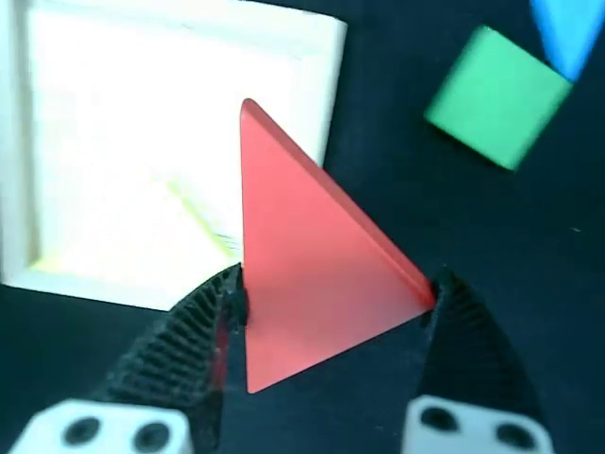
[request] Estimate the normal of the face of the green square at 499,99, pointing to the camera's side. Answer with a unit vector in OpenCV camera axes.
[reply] [0.00, 0.32, -0.95]
